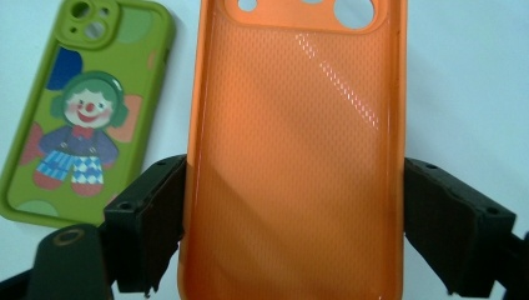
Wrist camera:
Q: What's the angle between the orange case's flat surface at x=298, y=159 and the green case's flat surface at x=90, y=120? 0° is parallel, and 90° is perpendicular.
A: 5 deg
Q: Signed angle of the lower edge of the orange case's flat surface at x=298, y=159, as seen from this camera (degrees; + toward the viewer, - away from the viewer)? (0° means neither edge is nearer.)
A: 3
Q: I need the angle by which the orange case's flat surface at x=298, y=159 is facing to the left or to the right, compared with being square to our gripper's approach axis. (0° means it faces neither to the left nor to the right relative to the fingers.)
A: Left by 1 deg
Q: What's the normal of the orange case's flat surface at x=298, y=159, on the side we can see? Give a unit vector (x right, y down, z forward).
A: x=-0.01, y=-0.09, z=-1.00
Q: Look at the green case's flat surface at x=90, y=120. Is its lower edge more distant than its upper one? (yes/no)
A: No
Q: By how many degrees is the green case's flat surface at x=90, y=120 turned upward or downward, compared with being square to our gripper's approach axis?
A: Up by 28 deg
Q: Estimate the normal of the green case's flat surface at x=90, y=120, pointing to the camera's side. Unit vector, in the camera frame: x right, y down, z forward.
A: x=-0.02, y=-0.18, z=-0.98
